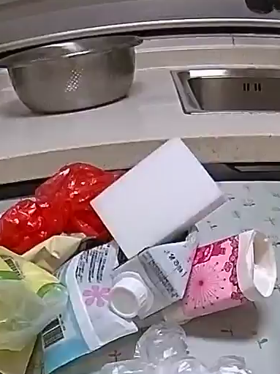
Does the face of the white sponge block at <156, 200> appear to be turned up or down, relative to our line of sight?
up
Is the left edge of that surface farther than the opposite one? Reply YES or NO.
YES
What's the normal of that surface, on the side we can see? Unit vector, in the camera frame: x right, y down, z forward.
x=-0.31, y=-0.19, z=-0.93
